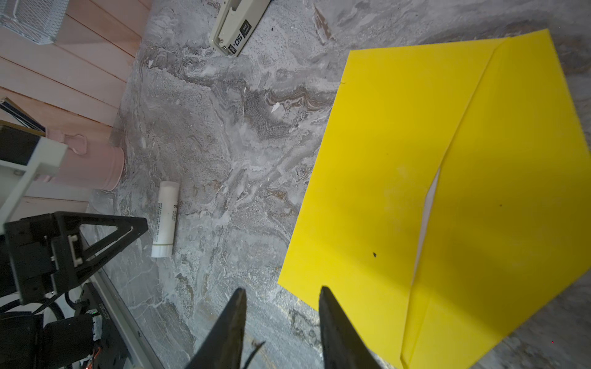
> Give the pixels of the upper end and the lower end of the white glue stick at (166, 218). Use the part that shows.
(170, 181) and (161, 257)
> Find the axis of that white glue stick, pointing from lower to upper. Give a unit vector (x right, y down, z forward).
(0.00, -0.98, 0.19)
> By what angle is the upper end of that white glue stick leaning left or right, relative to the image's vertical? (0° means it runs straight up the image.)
Right by 7 degrees
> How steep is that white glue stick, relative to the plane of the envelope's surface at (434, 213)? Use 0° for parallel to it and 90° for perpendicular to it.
1 degree
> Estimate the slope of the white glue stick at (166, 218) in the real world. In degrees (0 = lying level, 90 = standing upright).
0 degrees
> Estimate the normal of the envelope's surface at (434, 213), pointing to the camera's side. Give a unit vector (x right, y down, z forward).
(-0.48, -0.19, -0.86)
